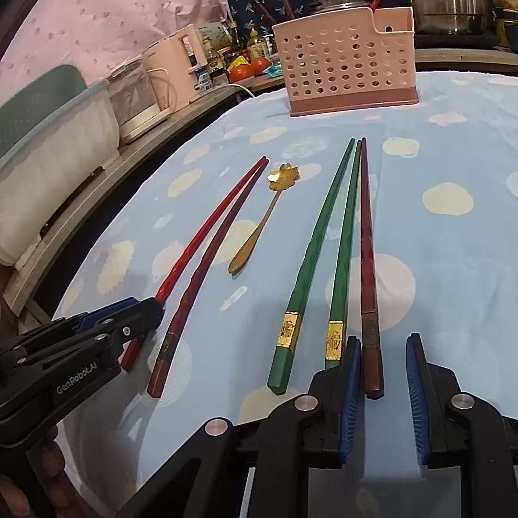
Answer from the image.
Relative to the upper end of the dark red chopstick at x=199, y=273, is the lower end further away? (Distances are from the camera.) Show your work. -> Ends: lower x=152, y=397; upper x=267, y=159
Axis, upper to lower (right, down, forward): x=-0.29, y=0.72, z=-0.63
Result: no
